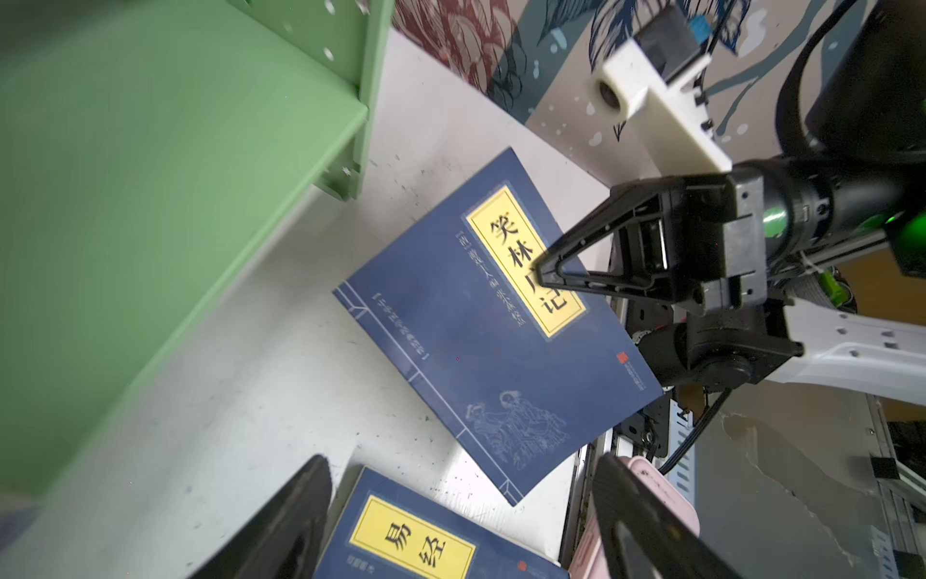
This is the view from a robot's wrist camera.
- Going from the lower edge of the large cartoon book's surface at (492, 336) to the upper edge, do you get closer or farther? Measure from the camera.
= closer
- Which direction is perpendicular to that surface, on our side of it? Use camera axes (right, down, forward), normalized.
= x=0.12, y=0.18, z=-0.98
